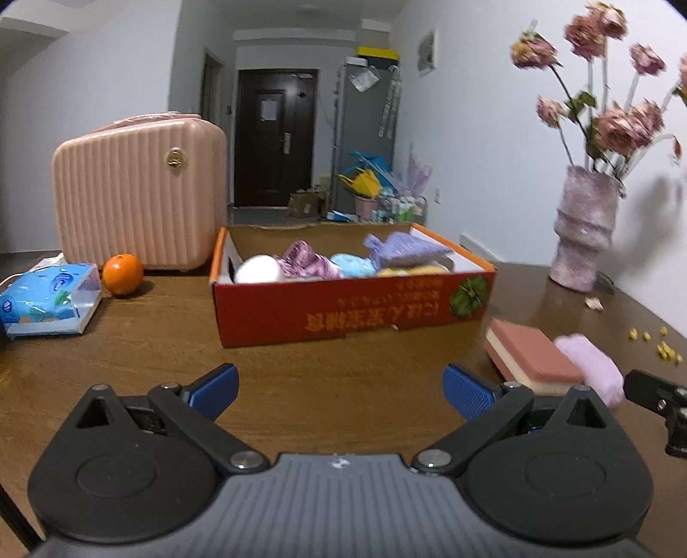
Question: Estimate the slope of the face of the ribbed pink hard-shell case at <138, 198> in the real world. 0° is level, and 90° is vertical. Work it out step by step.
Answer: Normal (right, down, forward): (0.13, 0.40, -0.91)
Up: (0.07, -0.91, -0.40)
Result: 89°.

